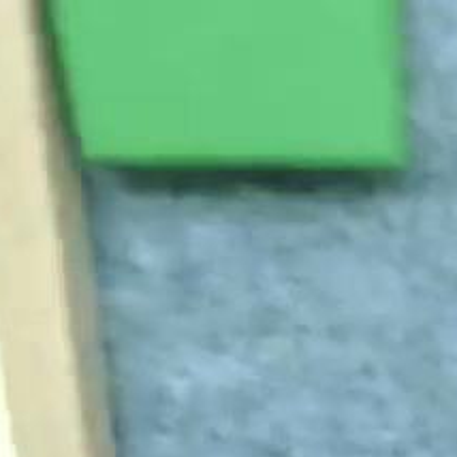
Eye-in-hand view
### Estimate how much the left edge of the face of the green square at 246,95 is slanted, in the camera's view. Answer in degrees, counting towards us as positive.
-15

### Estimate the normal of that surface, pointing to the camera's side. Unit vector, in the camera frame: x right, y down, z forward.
(-0.27, 0.25, -0.93)

